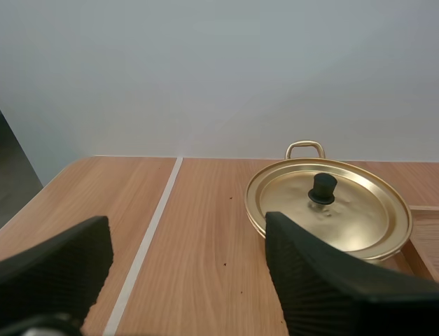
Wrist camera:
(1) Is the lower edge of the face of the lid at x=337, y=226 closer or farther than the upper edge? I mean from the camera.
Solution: Closer.
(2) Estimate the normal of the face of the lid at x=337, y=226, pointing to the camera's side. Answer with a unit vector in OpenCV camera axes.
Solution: x=-0.08, y=-0.85, z=-0.52
